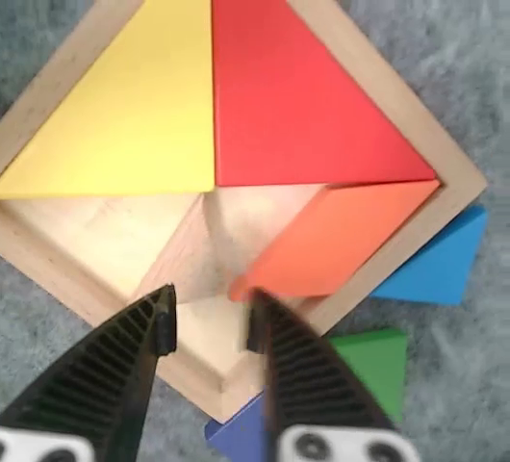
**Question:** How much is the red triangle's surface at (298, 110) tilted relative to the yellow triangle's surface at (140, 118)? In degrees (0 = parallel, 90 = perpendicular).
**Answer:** 1°.

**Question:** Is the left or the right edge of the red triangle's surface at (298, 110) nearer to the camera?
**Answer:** Left.

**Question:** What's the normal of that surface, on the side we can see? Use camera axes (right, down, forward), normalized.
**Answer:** (0.16, 0.28, -0.95)

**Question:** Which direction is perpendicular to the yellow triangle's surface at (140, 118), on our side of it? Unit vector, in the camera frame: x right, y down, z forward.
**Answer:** (0.15, 0.27, -0.95)

